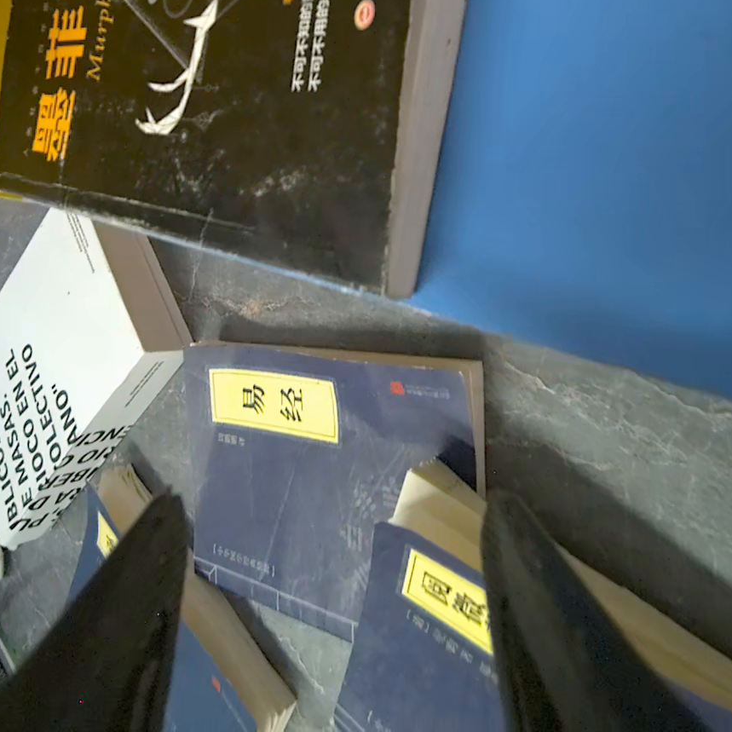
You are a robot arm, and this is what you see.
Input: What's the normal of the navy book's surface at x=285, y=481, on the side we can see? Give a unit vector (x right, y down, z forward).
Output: [-0.53, 0.13, -0.84]
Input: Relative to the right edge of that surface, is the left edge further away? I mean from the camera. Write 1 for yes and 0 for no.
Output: 1
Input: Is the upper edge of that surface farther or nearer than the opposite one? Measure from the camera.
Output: Nearer
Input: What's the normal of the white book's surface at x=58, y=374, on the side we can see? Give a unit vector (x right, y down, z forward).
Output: [-0.54, 0.09, -0.84]
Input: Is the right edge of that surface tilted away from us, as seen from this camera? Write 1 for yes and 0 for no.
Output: 0
